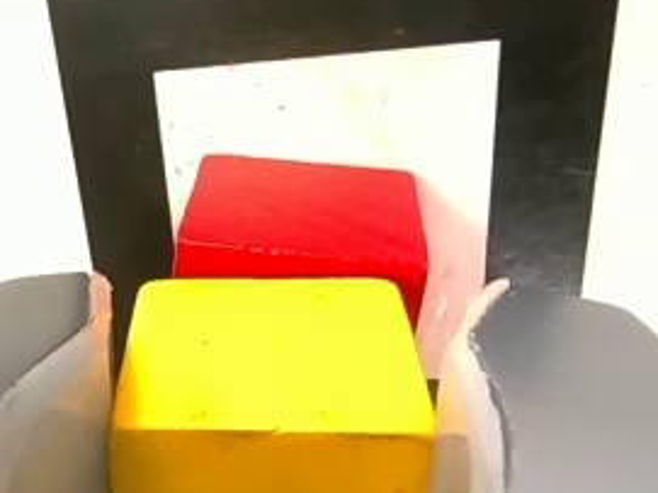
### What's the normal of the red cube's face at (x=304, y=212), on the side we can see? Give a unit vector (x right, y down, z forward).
(0.12, -0.89, -0.43)

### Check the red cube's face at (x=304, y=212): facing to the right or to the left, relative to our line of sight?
Right

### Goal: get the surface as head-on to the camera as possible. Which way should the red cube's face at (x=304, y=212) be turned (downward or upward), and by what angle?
Turn it down by 66°

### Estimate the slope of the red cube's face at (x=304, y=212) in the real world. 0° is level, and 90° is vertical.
90°

